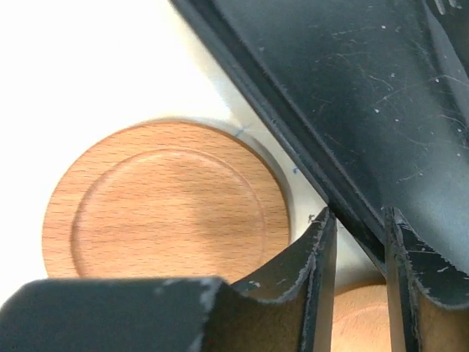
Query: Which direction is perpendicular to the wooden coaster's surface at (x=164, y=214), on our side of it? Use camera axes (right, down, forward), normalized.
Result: [-0.09, 0.07, -0.99]
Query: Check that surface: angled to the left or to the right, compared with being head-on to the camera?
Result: Left.
